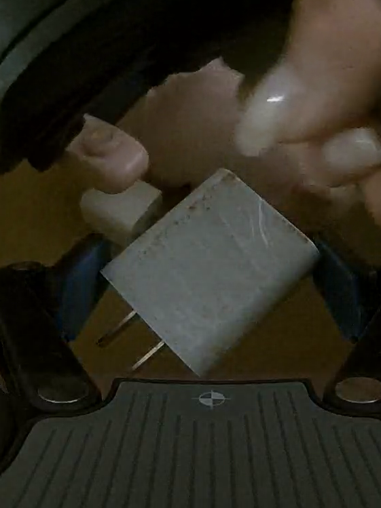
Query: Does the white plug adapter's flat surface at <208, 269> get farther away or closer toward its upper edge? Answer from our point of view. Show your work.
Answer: Normal (right, down, forward): (-0.06, -0.30, -0.95)
Result: farther away
